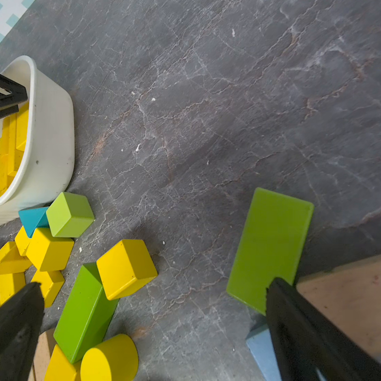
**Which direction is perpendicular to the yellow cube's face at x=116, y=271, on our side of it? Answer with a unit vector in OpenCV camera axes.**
x=-0.38, y=-0.17, z=-0.91

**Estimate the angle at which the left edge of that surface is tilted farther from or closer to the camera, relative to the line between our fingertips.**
31 degrees farther.

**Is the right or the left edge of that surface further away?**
Left.

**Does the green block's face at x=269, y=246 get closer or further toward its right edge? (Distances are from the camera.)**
Closer.

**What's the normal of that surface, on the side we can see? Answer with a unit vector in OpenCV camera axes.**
x=-0.43, y=-0.19, z=-0.88

